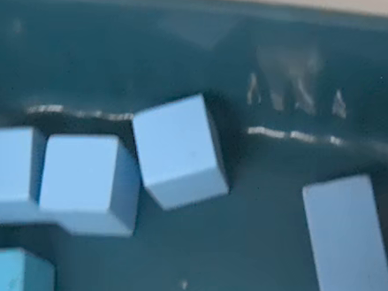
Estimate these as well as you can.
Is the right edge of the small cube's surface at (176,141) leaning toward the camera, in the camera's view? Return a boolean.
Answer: True
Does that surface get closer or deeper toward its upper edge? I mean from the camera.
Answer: Deeper
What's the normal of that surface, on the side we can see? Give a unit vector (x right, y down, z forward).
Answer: (-0.21, -0.43, -0.88)
